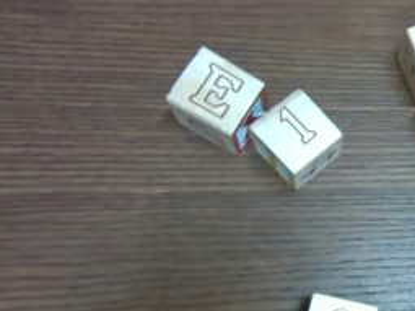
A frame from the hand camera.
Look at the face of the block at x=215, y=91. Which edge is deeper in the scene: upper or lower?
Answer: Upper.
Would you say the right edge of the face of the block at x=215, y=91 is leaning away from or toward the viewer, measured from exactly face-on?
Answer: Toward.
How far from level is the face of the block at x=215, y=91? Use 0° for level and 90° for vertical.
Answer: 2 deg.
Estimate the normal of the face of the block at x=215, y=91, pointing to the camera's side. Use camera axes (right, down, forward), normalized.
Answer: [-0.18, -0.29, -0.94]
